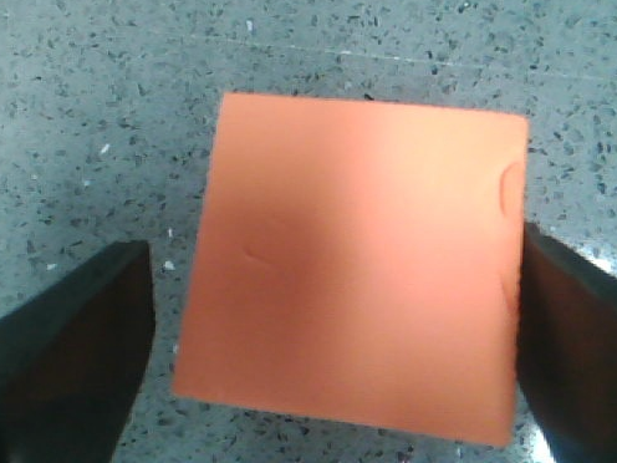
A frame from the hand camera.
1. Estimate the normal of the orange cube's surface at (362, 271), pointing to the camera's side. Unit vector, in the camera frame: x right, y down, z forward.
[-0.14, -0.08, -0.99]
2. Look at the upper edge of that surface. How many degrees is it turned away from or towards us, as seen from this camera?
away from us by 1°
